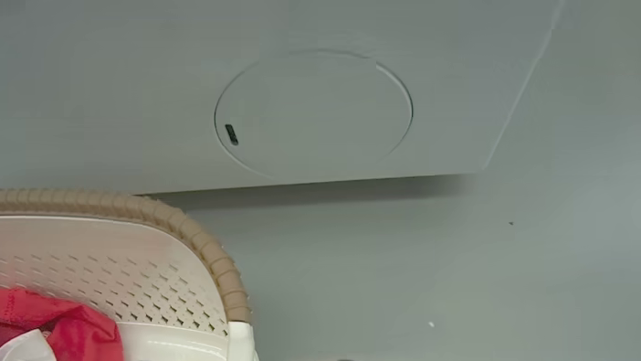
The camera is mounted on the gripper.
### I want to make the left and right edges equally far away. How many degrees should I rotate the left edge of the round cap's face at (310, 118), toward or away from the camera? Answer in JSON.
{"turn": "toward", "degrees": 4}

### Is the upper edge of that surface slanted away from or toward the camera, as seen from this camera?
toward

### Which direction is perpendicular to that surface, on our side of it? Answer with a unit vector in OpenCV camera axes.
x=-0.04, y=0.82, z=-0.58

